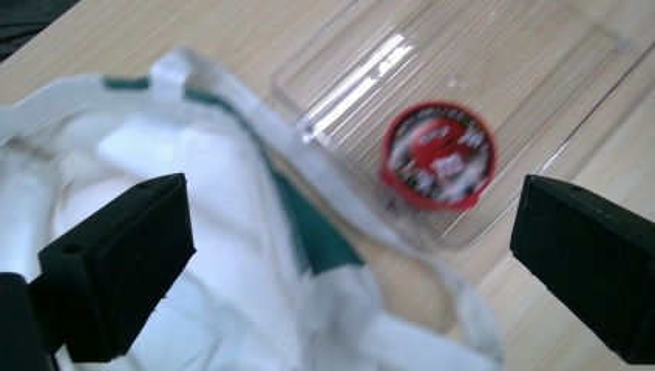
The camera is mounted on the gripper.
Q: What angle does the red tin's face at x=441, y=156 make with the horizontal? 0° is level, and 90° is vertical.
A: 5 degrees
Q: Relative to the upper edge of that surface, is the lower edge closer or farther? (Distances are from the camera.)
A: closer
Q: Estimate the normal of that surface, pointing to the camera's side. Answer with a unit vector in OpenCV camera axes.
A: (-0.15, -0.19, -0.97)
